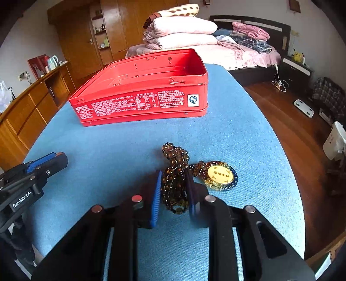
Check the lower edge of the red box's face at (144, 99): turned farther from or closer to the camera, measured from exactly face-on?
Farther
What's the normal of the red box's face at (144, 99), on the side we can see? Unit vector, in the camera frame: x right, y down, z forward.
(-0.05, 0.74, -0.67)
